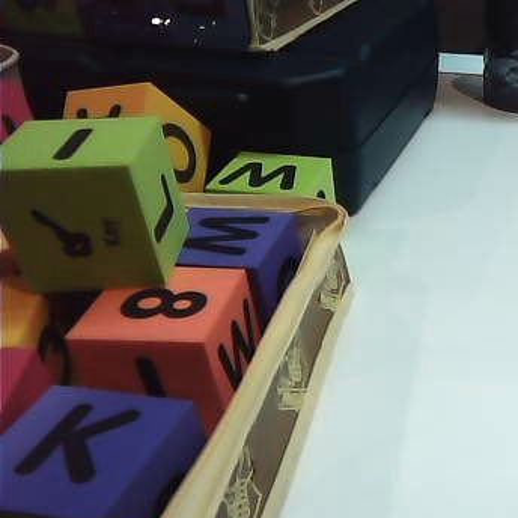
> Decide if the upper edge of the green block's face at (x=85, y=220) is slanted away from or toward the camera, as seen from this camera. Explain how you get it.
Normal (right, down, forward): (-0.14, 0.50, -0.85)
Result: toward
